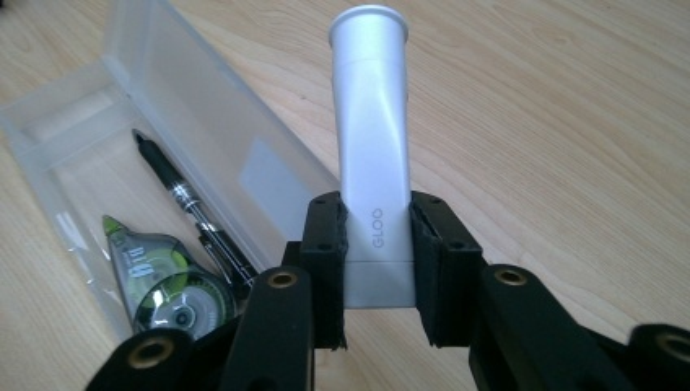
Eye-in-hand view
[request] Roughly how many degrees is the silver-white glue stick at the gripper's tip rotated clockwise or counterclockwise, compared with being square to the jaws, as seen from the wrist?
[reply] 3 degrees counterclockwise
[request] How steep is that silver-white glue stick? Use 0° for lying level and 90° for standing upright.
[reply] 13 degrees
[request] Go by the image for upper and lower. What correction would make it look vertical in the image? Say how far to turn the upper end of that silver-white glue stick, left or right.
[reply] turn it 4 degrees right
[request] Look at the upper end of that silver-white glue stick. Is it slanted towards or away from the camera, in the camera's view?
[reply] away from the camera
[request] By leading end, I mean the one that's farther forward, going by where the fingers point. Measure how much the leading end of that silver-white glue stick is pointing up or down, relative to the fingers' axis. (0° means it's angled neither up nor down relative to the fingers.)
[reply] 62 degrees up
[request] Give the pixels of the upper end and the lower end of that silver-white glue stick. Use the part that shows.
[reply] [365, 5] and [384, 307]
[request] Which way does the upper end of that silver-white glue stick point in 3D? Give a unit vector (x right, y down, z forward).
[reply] x=-0.04, y=-0.98, z=0.19
